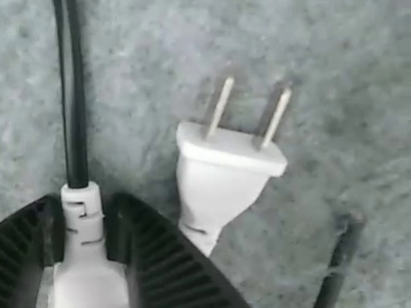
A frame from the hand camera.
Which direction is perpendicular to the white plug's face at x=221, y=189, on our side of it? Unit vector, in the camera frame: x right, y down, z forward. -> (0.19, 0.50, -0.85)
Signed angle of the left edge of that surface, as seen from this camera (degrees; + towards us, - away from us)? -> 14
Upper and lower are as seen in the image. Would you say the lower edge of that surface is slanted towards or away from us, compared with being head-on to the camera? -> away from us
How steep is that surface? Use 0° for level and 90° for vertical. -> 5 degrees
